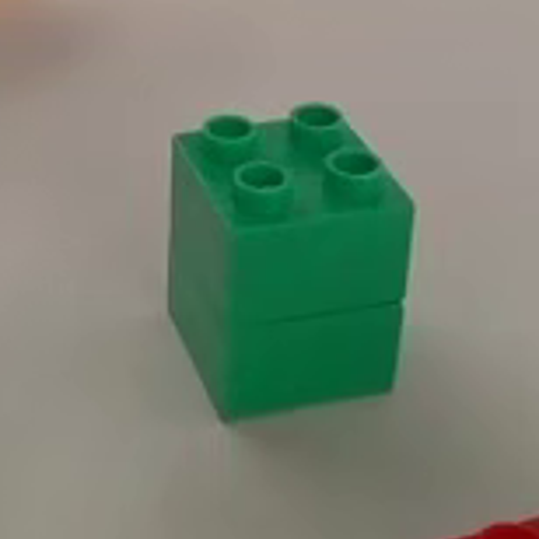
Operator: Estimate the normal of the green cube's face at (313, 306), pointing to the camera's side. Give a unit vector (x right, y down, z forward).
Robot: (0.33, 0.55, -0.77)
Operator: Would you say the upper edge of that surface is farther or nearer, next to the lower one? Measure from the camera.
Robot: Nearer.
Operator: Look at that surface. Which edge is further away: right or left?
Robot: The right edge.
